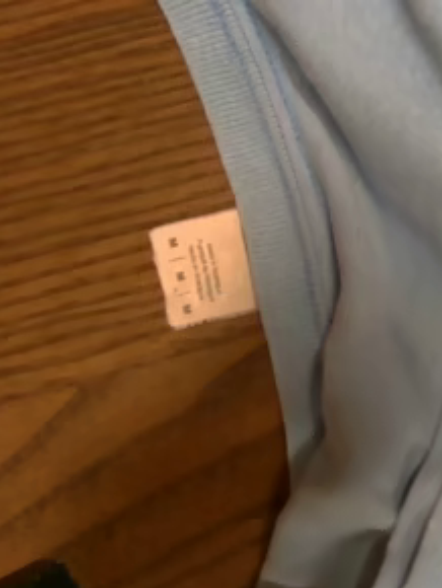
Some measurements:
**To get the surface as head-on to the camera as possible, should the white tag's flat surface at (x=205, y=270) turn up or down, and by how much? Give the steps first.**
Normal (right, down, forward): [-0.24, -0.12, -0.96]
Result: turn it 9 deg down

